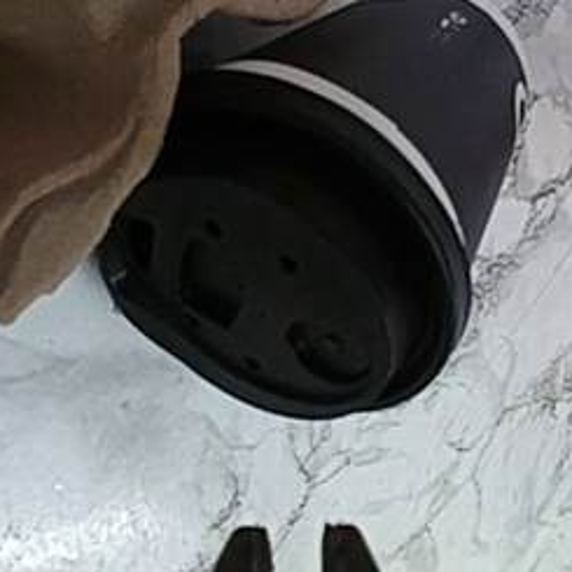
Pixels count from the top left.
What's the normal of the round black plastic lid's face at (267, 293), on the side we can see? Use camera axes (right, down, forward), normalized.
x=-0.44, y=0.62, z=-0.65
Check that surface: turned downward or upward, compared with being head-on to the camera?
down
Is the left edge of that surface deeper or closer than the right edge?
deeper
